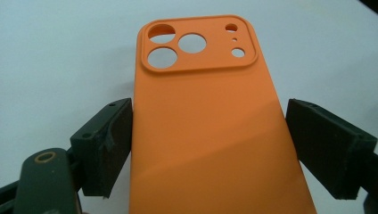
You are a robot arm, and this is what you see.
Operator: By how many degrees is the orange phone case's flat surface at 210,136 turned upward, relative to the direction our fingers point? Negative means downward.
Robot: 44
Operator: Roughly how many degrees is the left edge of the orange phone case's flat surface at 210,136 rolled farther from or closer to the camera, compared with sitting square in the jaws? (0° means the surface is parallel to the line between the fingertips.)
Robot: 0 degrees
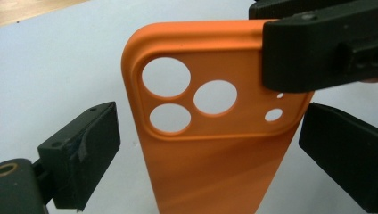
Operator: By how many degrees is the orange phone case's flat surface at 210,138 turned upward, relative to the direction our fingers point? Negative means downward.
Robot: -18
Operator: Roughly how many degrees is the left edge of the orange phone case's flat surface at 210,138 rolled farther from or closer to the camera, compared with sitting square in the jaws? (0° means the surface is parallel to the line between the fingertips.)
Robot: closer to the camera by 2 degrees
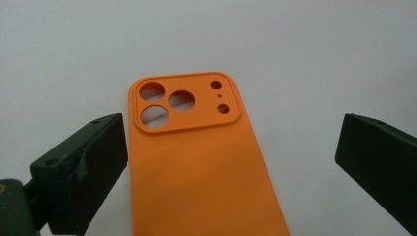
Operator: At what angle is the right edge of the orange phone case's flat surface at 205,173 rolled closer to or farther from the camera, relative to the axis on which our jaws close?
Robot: farther from the camera by 6 degrees
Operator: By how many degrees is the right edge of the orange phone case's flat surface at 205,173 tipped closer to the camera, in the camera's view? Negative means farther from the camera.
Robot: -5
